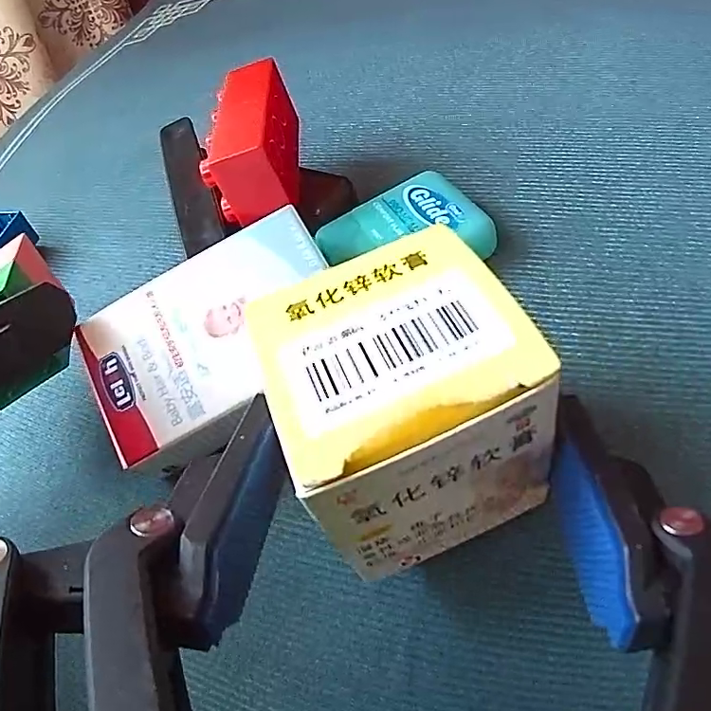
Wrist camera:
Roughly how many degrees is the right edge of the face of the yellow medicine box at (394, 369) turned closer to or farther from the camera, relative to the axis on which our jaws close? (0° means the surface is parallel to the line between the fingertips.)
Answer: 7 degrees closer.
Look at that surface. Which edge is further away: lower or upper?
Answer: Upper.
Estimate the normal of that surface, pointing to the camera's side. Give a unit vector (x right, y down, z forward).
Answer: [-0.20, -0.54, -0.82]
